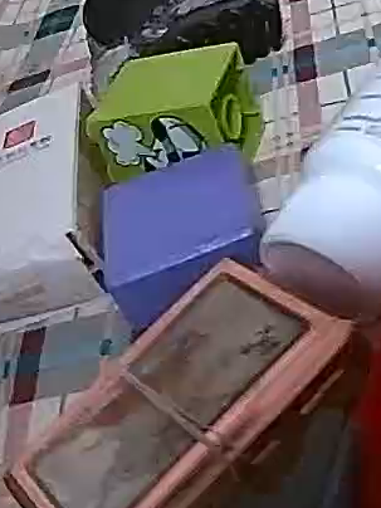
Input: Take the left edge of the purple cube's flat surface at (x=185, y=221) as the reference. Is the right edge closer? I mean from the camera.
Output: yes
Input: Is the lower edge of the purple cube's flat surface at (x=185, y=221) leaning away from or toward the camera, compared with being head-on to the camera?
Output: toward
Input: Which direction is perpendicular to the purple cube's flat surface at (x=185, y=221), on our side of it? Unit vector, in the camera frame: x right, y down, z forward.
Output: [-0.35, -0.67, -0.65]
